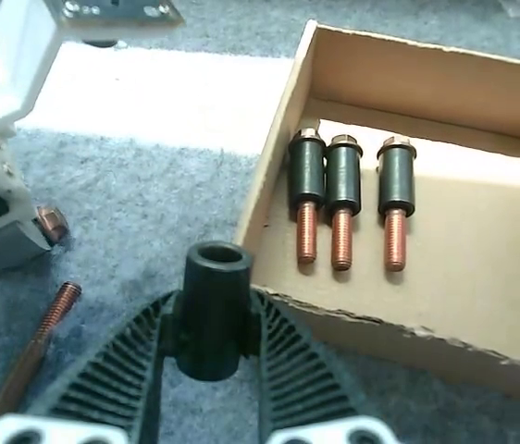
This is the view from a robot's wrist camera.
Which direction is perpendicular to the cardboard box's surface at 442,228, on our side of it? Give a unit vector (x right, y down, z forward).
x=0.05, y=-0.50, z=-0.86
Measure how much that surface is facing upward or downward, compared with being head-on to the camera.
upward by 32°
